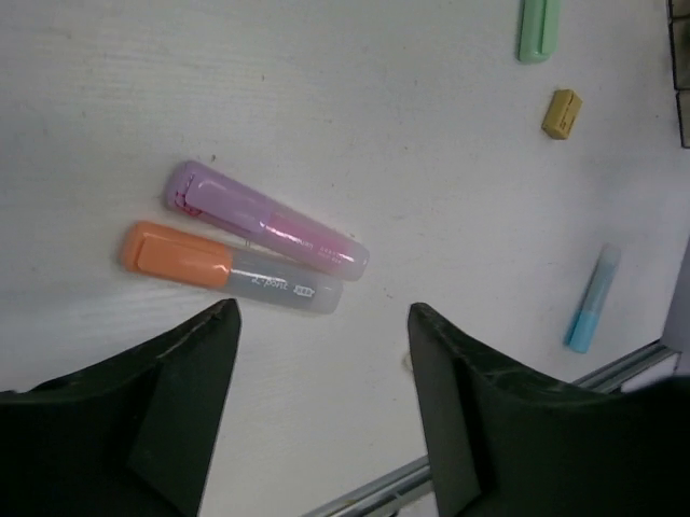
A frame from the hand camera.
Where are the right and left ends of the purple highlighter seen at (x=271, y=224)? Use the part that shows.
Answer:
(x=364, y=269) and (x=171, y=176)
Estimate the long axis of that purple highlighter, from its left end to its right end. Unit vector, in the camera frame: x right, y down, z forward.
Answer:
x=0.67, y=0.33, z=0.66
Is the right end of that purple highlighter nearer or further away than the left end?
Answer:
further away
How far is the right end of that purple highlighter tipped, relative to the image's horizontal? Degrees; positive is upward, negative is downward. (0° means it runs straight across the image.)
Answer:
-26
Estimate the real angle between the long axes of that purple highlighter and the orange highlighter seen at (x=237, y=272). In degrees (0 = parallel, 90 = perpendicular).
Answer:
5°
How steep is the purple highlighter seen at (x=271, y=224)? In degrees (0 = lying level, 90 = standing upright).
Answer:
3°
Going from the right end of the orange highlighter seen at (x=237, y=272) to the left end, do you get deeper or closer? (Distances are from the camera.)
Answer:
closer
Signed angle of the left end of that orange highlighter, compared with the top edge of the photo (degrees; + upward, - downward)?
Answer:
15
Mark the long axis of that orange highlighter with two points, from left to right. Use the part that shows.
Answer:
(x=124, y=242) and (x=340, y=298)
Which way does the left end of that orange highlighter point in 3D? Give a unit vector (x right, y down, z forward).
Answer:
x=-0.70, y=-0.24, z=-0.68
